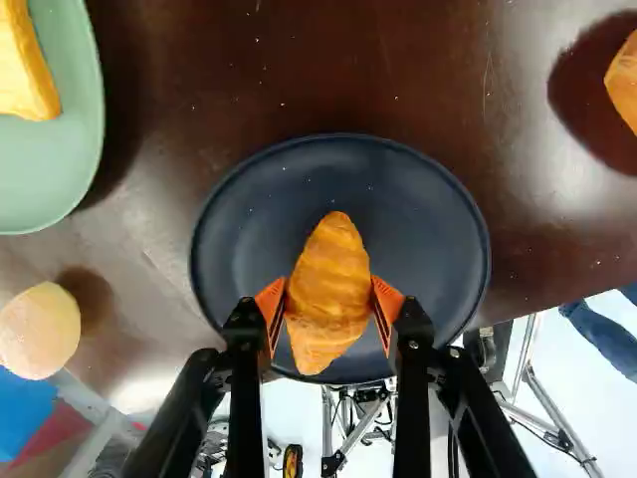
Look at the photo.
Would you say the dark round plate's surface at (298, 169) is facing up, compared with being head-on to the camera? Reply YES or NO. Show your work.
Normal (right, down, forward): [-0.05, 0.44, -0.90]
Result: NO
